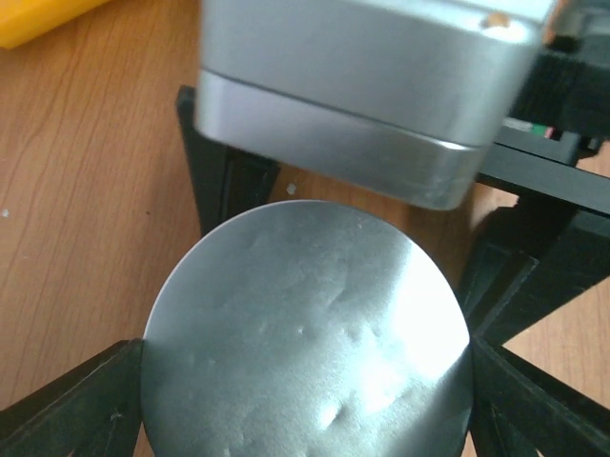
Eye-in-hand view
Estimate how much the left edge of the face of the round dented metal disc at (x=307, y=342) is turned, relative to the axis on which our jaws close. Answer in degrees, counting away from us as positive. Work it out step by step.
Normal (right, down, forward): x=-0.05, y=-0.30, z=-0.95
Line between the fingertips: x=1.00, y=0.00, z=0.00
Result: 3
